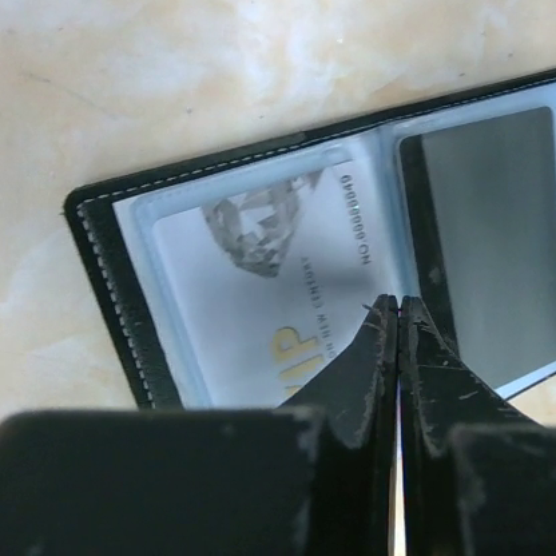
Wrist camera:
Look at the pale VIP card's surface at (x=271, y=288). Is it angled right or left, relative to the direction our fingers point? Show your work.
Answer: Normal (right, down, forward): x=0.23, y=0.25, z=-0.94
Fingers: x=0.13, y=-0.81, z=0.57
Result: Right.
